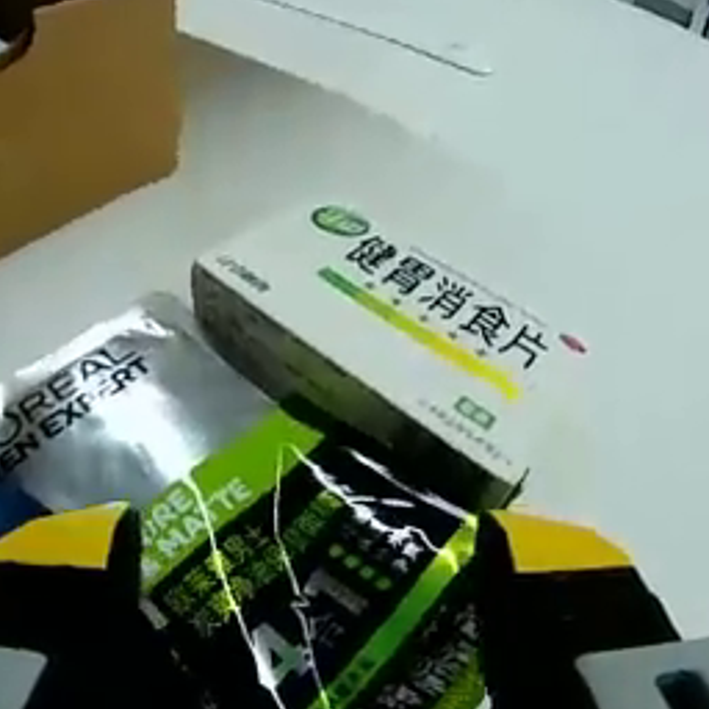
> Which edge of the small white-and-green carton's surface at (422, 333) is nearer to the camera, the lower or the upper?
lower
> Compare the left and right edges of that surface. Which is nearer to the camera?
left
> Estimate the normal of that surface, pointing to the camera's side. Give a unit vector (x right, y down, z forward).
[0.14, -0.65, -0.75]
